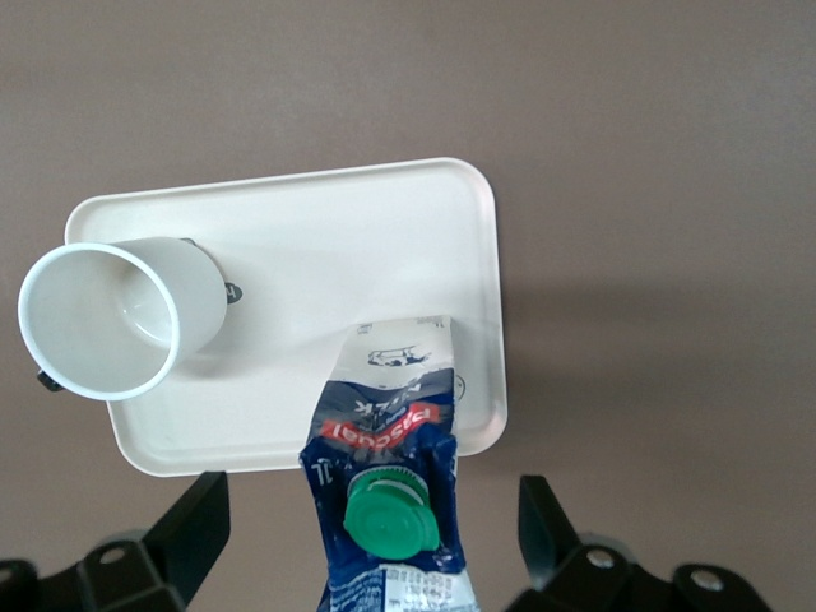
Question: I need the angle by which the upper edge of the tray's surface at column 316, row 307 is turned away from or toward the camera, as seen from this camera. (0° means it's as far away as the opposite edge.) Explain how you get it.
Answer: Normal (right, down, forward): [-0.04, 0.22, -0.97]
Result: Toward the camera by 14°.

